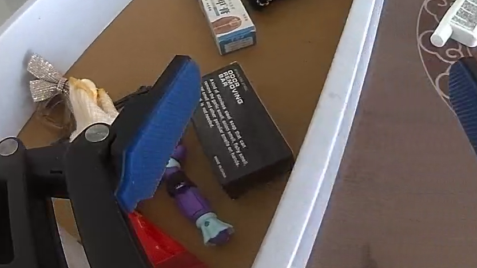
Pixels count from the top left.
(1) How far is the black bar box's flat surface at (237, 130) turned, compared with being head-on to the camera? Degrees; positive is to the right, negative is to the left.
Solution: -13
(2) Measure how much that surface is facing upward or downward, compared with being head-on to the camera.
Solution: 28 deg upward
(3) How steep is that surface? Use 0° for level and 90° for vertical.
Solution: 1 deg
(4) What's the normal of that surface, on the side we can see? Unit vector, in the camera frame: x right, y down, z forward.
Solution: [-0.20, -0.45, -0.87]
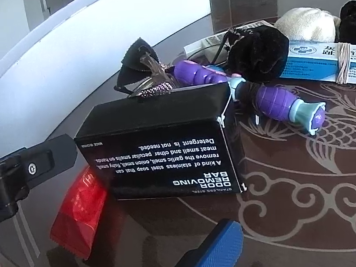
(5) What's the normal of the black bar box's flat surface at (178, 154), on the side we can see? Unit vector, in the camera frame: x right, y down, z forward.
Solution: [-0.26, 0.63, -0.73]
